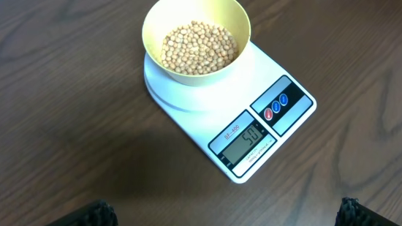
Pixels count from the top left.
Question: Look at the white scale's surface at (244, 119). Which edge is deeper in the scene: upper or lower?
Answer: The upper edge

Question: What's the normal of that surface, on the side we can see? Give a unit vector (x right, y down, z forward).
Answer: (-0.01, -0.33, -0.94)

